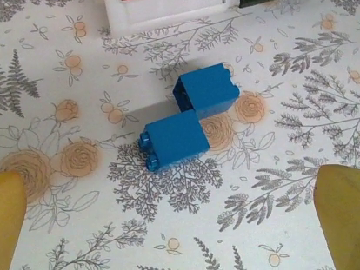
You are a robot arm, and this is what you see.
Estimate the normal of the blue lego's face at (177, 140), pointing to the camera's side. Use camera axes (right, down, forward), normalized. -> (0.20, -0.27, -0.94)
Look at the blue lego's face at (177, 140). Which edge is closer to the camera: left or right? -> left
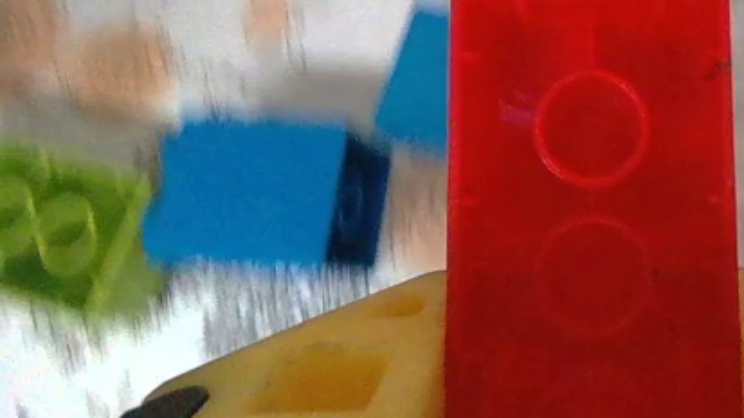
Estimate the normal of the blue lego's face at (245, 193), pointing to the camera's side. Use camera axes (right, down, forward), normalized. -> (-0.34, -0.10, -0.93)
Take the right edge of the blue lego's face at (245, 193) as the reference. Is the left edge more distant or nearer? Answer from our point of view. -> more distant
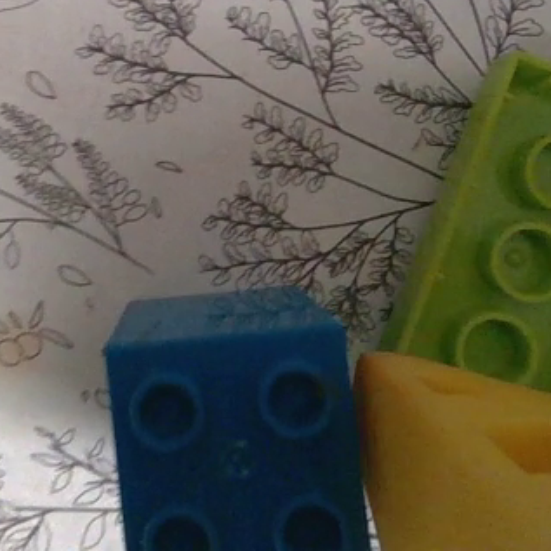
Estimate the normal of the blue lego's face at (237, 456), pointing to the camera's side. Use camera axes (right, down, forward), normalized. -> (0.10, 0.14, -0.98)
